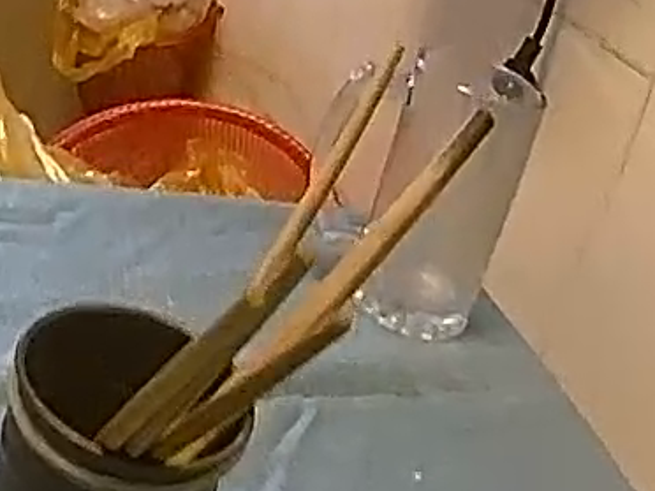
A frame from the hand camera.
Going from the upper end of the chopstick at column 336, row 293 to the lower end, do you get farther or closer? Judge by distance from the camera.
Closer
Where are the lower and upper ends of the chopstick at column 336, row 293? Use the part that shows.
column 172, row 468 and column 489, row 111
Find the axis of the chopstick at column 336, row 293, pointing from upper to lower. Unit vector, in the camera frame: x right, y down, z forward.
(-0.67, 0.72, -0.16)
